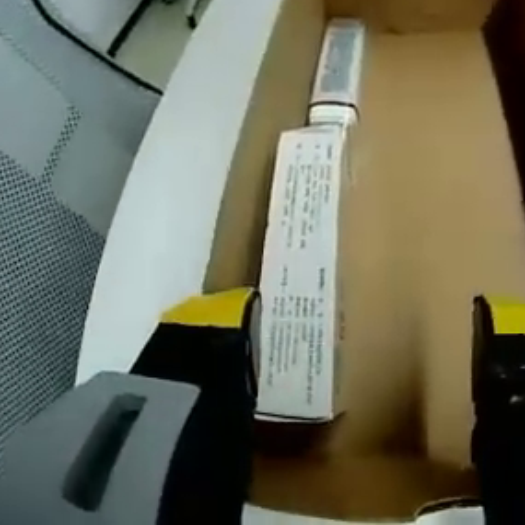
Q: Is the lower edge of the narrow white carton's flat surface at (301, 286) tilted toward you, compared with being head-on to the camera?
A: yes
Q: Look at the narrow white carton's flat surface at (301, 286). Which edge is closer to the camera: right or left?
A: right
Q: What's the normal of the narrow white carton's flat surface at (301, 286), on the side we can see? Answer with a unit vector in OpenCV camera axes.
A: x=-0.26, y=-0.31, z=-0.91
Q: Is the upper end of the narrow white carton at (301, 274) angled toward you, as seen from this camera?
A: no
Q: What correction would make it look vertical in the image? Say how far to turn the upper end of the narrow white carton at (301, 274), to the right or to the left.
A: turn it left by 4 deg
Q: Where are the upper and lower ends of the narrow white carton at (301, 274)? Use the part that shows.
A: (313, 124) and (294, 422)
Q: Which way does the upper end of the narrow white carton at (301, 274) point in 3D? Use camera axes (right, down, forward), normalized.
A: x=0.12, y=-0.95, z=0.29
